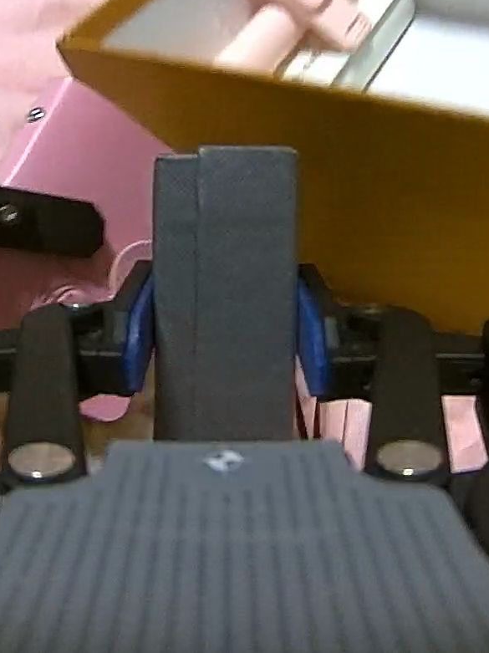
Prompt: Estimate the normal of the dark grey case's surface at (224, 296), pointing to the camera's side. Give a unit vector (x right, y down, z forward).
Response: [0.02, 0.09, -1.00]

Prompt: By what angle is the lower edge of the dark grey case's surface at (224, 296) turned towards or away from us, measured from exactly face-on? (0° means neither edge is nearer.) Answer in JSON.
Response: {"direction": "away", "degrees": 2}

